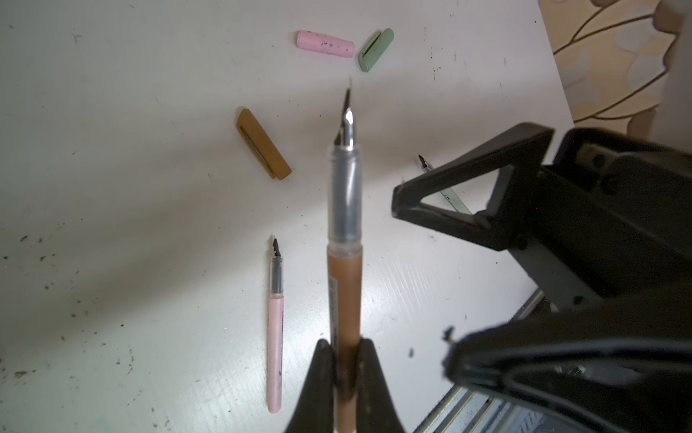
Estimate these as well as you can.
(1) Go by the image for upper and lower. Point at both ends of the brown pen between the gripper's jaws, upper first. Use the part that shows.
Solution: (345, 88) and (345, 432)
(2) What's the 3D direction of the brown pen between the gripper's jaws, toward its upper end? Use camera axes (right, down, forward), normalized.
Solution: [0.00, -0.96, -0.28]
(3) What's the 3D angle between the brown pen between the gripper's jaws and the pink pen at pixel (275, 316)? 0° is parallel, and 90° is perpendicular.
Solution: 21°
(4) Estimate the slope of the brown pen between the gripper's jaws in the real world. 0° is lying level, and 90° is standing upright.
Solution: 20°
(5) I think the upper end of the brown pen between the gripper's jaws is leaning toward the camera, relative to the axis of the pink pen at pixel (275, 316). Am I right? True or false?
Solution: true
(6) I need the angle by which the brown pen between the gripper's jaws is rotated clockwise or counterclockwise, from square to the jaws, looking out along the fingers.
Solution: 0°
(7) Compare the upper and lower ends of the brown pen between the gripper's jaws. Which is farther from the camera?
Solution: lower
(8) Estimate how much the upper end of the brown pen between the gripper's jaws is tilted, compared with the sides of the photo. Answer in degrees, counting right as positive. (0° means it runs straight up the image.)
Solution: 0
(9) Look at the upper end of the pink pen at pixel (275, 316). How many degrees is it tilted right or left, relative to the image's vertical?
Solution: right by 1°
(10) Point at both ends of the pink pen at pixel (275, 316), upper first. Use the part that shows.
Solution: (277, 238) and (273, 413)
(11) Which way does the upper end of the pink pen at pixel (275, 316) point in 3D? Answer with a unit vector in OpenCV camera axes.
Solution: [0.00, -1.00, 0.09]
